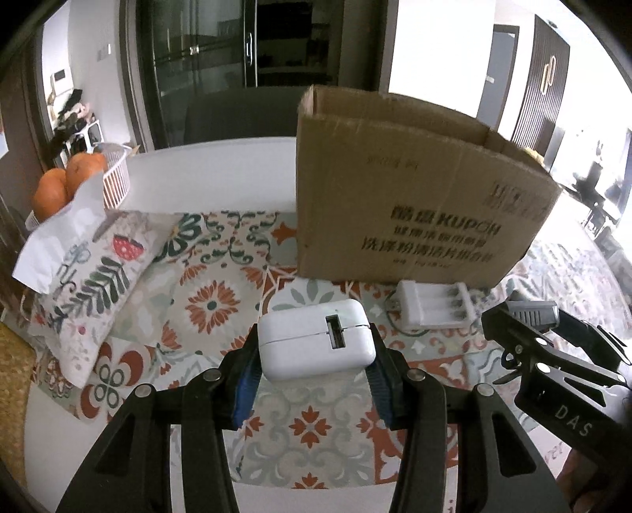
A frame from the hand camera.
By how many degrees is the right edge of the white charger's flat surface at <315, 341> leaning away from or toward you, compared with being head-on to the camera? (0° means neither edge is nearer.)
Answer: Away by 2 degrees
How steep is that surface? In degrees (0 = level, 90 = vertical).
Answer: 8 degrees
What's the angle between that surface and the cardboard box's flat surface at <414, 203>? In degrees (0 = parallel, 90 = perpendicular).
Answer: 83 degrees
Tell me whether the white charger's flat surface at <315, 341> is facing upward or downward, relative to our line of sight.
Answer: Up
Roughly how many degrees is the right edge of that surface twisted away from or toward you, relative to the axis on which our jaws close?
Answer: 0 degrees
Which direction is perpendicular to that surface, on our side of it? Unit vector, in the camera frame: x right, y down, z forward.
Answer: (0.03, -0.58, -0.81)
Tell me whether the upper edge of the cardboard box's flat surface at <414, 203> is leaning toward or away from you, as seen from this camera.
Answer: Toward
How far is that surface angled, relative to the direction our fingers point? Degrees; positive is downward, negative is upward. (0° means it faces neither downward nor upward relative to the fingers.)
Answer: 35
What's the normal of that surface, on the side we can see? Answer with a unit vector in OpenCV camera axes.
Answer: (-0.05, 0.74, -0.67)
